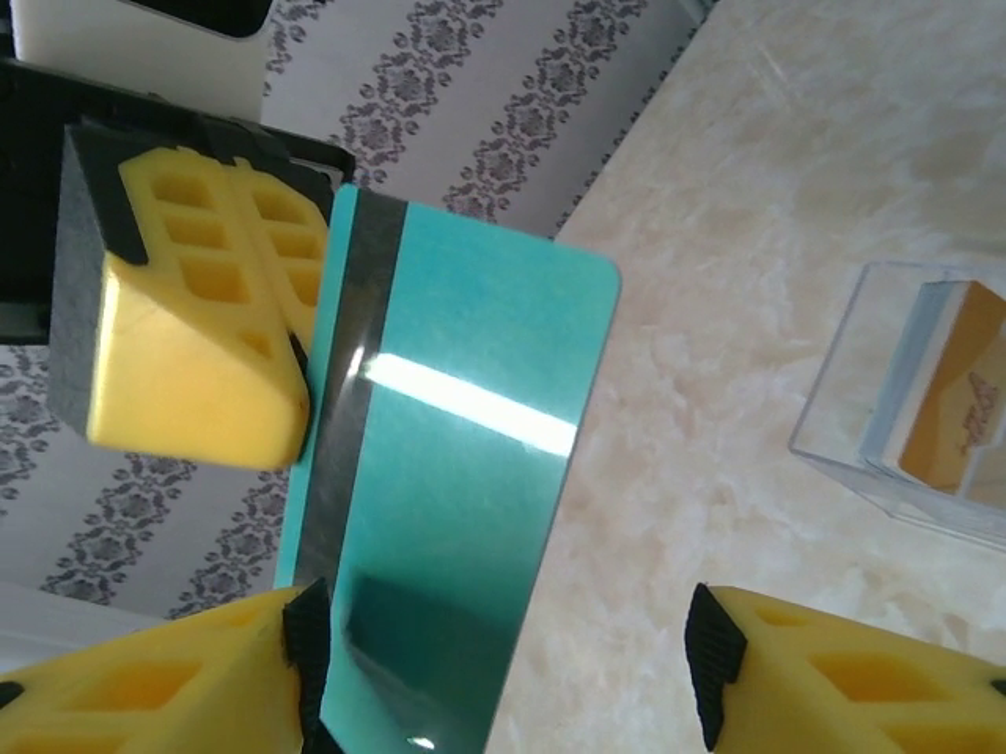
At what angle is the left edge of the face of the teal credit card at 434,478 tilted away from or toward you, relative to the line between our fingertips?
away by 28°
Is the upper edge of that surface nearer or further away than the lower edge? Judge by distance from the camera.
nearer
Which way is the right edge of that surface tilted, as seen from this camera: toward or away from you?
toward
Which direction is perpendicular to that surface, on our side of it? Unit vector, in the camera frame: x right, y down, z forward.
(-0.47, 0.08, -0.88)
